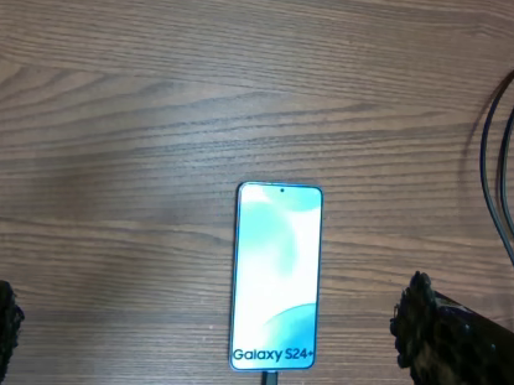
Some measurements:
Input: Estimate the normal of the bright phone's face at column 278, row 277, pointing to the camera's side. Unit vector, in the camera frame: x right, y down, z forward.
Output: [0.25, 0.05, -0.97]
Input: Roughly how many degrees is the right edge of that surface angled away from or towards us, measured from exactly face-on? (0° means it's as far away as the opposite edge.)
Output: 18 degrees away
